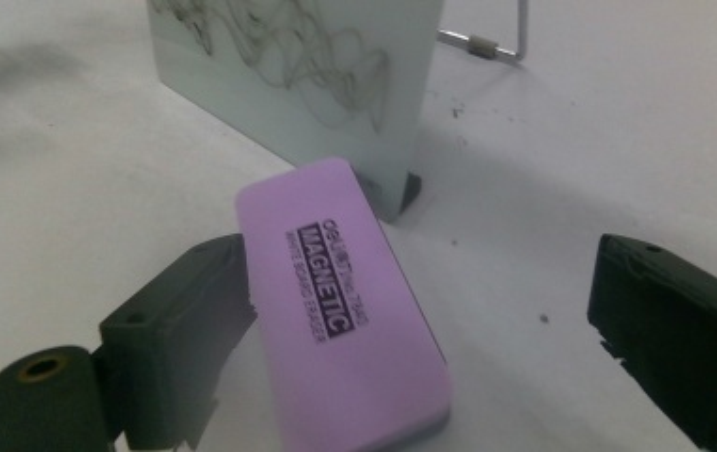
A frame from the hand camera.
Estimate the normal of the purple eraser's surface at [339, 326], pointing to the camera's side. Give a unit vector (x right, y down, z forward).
x=-0.16, y=-0.59, z=-0.79
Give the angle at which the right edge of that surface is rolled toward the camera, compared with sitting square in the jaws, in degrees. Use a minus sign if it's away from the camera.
7
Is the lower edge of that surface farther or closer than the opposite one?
closer
